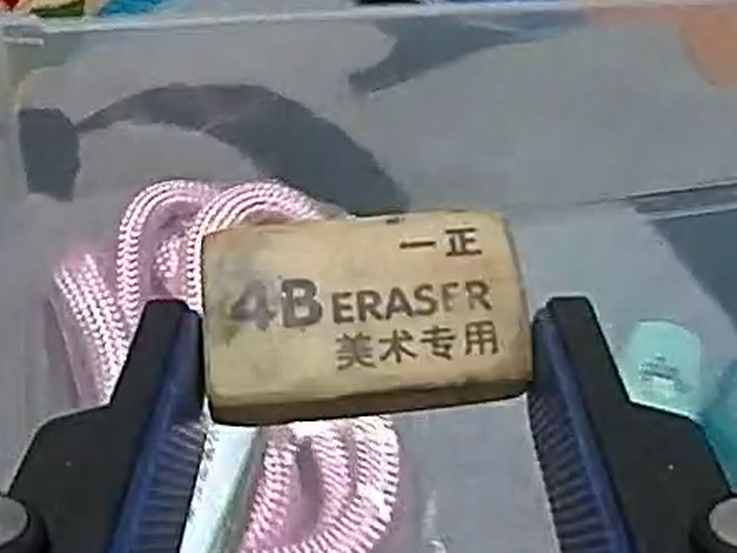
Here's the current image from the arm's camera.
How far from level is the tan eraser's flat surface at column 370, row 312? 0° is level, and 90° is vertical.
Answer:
20°
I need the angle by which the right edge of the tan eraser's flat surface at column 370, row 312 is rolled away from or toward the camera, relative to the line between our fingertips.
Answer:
away by 3°
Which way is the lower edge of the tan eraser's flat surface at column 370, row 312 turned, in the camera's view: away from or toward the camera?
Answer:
toward
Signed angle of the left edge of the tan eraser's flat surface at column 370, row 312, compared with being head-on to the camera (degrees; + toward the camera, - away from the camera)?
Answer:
4
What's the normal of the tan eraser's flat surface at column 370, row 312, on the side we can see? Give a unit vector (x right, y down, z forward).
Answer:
(0.06, -0.39, -0.92)
